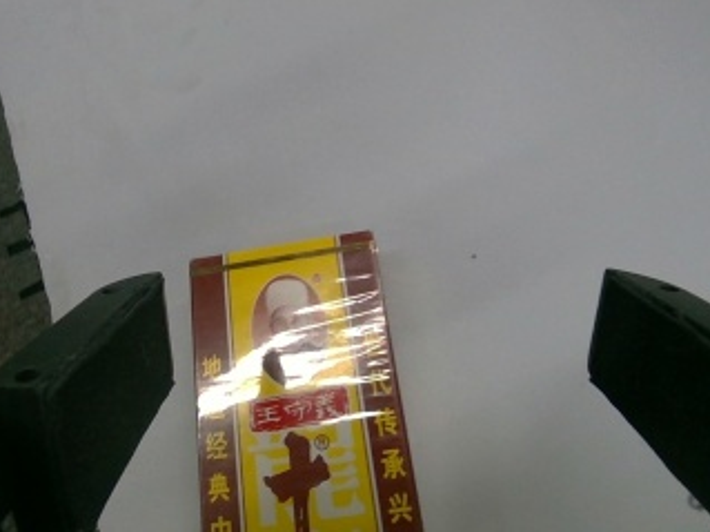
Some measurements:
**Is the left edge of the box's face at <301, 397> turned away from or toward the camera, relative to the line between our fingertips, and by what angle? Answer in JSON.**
{"direction": "away", "degrees": 5}

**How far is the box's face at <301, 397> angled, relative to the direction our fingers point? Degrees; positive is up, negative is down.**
38

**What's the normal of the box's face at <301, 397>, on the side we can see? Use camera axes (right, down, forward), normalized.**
(-0.04, -0.35, -0.94)

